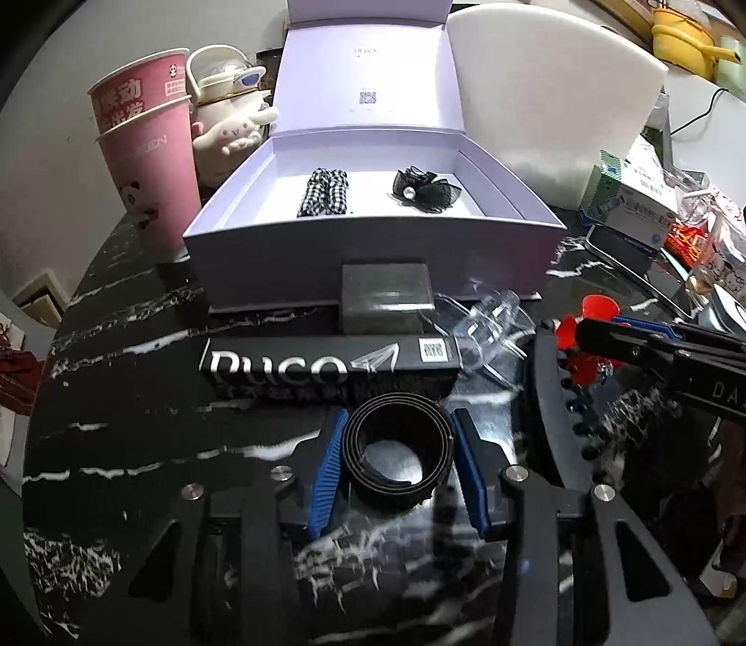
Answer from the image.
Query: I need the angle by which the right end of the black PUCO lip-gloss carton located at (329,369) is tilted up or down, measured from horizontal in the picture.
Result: 1° up
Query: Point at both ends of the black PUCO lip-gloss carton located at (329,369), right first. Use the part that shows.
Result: (460,364) and (199,369)
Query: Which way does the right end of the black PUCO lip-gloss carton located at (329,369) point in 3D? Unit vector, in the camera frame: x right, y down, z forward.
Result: [1.00, -0.02, 0.00]
